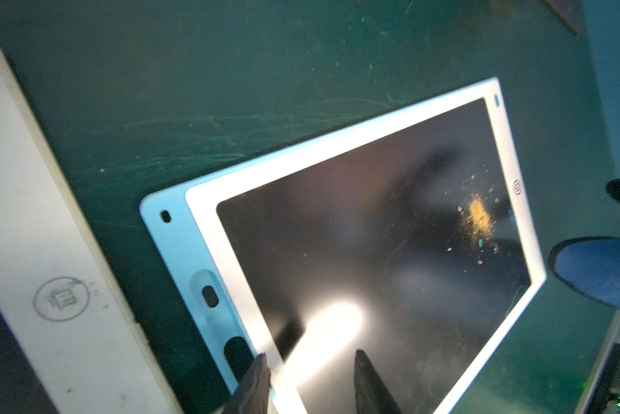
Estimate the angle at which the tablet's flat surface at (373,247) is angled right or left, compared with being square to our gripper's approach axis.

29 deg right

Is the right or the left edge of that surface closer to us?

Left

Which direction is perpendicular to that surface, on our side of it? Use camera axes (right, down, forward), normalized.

[0.44, -0.09, -0.89]

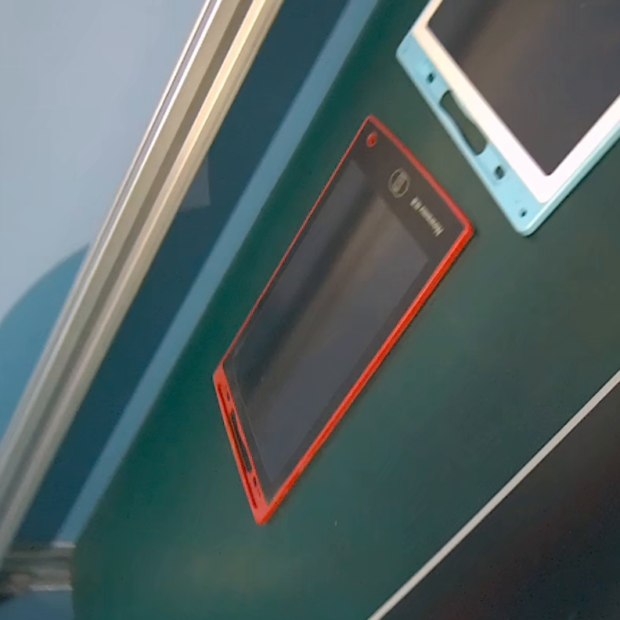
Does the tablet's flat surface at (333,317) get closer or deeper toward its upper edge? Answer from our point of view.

Deeper

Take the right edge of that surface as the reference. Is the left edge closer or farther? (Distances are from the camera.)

Farther

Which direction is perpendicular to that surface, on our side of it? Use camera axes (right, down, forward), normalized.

[-0.82, -0.30, -0.50]

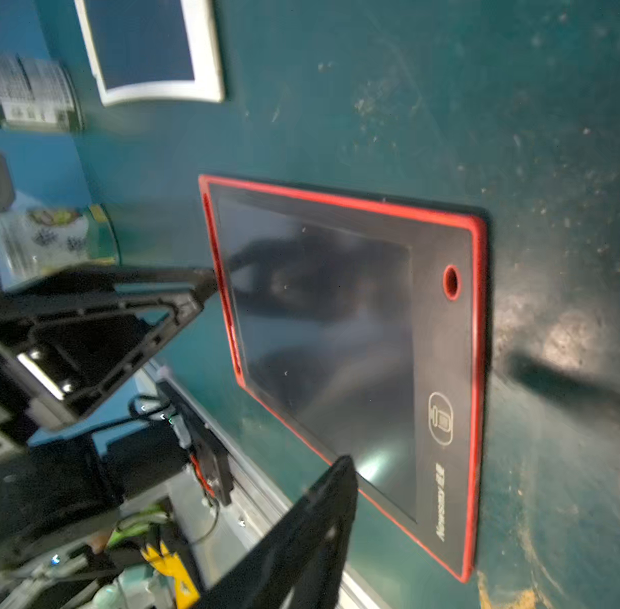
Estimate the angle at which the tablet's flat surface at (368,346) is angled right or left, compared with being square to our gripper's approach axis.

35 deg left

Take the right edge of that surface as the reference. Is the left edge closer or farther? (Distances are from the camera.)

Farther

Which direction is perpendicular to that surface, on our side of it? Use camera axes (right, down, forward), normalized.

[-0.86, 0.25, -0.44]

